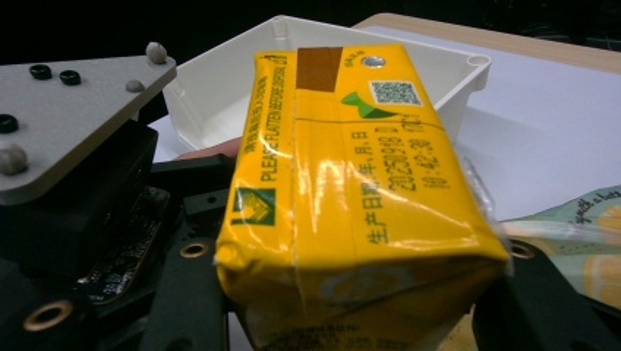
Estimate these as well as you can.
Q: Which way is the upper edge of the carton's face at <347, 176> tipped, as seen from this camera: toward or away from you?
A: away
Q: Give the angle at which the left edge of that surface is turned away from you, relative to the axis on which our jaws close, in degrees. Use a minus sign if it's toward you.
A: 1
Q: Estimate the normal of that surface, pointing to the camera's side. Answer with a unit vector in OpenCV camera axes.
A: (-0.02, -0.61, -0.79)
